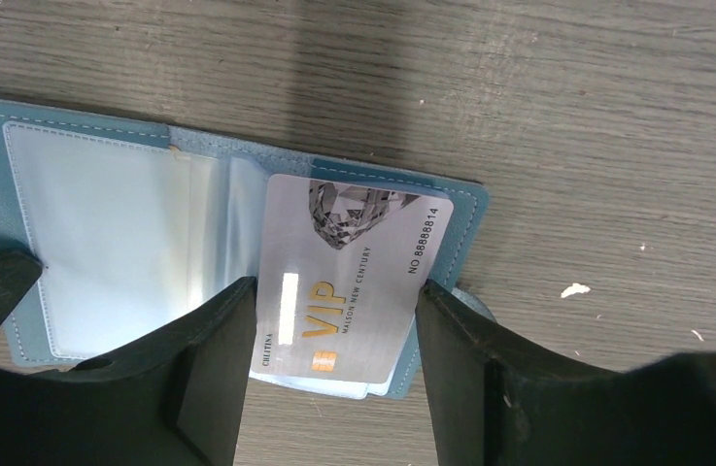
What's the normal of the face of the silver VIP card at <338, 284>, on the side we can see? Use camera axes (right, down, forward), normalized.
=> x=0.04, y=0.53, z=-0.85
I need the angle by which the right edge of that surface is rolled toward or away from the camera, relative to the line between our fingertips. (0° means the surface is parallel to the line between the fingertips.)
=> 1 degree away
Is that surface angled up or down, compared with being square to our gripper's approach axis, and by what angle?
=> 18 degrees up
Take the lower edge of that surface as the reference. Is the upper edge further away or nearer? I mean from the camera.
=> Nearer
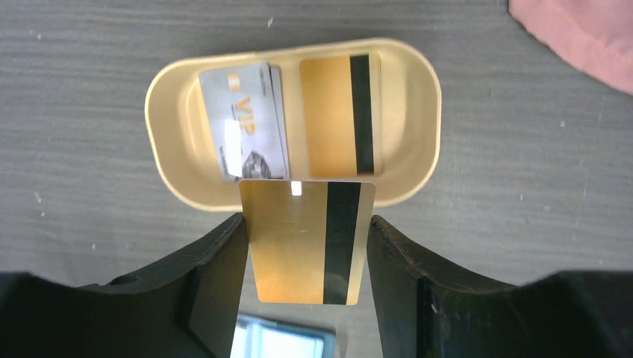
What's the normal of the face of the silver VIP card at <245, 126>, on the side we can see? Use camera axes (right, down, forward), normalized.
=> x=-0.11, y=0.33, z=-0.94
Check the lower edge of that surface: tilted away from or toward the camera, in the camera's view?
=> Away
